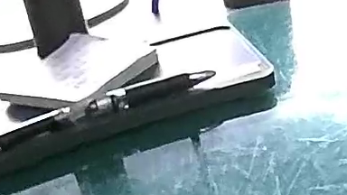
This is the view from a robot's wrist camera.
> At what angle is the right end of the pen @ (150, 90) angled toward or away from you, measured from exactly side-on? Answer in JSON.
{"direction": "away", "degrees": 6}
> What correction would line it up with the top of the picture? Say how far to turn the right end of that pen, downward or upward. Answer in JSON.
{"turn": "down", "degrees": 16}
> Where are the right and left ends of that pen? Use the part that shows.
(215, 74) and (86, 110)
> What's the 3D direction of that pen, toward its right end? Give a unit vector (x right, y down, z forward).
[0.96, -0.25, 0.14]
